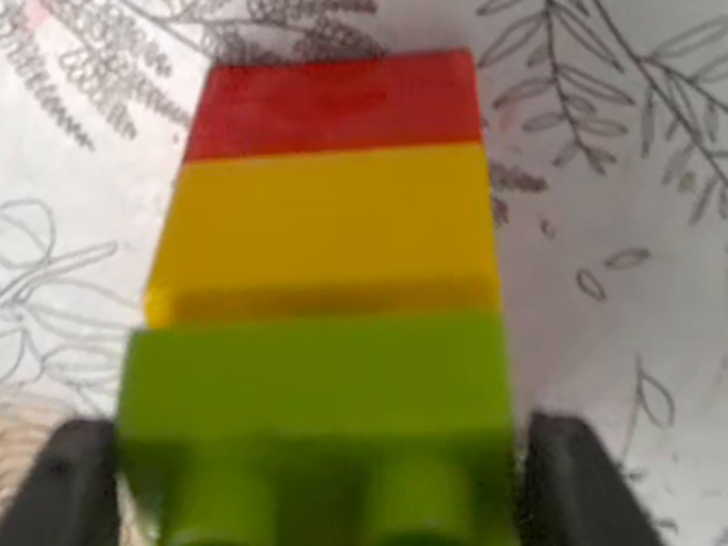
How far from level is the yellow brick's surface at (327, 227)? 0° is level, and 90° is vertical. 87°
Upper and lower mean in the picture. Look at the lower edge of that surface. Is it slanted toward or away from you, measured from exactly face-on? Toward
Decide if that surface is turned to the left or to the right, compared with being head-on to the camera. Left
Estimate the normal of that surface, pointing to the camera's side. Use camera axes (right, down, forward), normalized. (-0.08, -0.77, -0.64)
